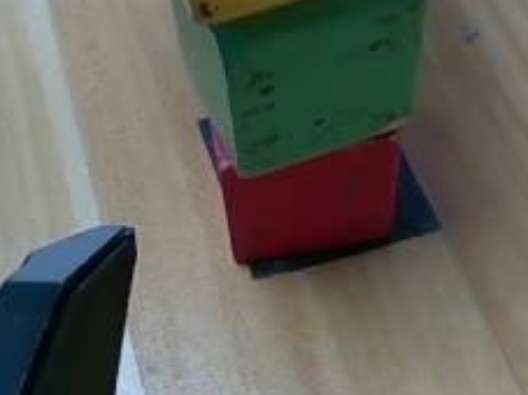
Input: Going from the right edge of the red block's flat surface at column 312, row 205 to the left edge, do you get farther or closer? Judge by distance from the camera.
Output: closer
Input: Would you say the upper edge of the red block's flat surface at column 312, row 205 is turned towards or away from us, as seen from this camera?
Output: towards
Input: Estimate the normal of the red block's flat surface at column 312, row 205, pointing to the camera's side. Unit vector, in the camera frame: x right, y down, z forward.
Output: [0.17, 0.78, -0.60]
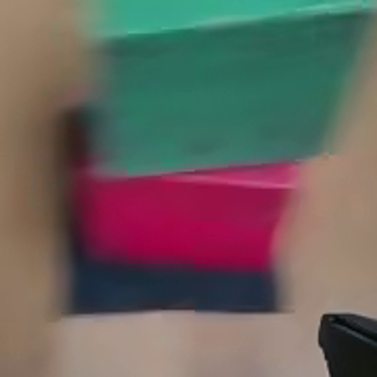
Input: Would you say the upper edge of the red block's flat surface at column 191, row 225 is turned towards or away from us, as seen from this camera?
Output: towards
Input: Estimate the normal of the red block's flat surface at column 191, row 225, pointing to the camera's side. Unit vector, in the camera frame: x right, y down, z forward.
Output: [-0.08, 0.88, -0.47]
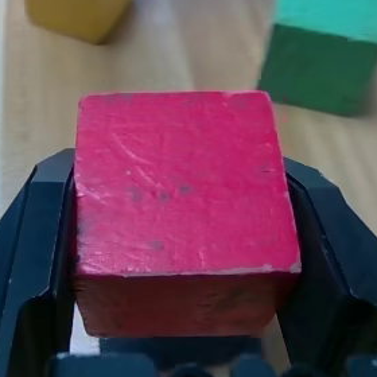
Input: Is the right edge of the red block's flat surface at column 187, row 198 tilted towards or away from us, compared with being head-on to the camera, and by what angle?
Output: away by 5 deg
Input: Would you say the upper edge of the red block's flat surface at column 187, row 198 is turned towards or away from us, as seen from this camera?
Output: away
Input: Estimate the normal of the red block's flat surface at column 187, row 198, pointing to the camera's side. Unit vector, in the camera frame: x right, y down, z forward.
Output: [0.07, -0.48, -0.88]
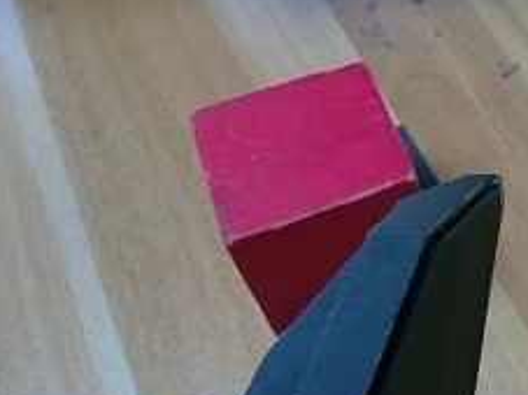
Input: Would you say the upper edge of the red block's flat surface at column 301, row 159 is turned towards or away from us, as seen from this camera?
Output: away
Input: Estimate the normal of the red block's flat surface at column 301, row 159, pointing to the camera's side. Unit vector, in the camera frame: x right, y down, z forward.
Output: [-0.29, -0.61, -0.74]
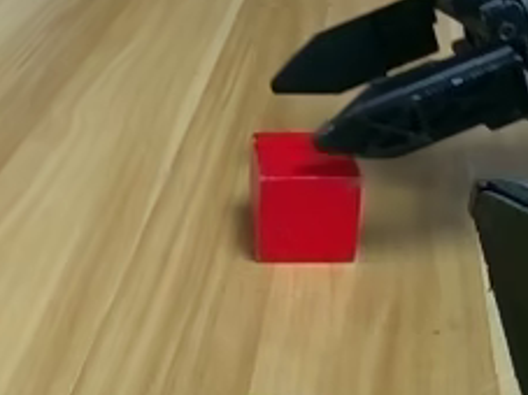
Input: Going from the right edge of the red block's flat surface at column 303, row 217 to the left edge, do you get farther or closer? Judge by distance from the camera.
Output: closer
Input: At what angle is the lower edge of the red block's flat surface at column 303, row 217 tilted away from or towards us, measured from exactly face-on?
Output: away by 31 deg
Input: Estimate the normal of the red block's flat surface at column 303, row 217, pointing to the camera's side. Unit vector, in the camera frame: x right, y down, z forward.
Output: [0.11, 0.49, -0.87]
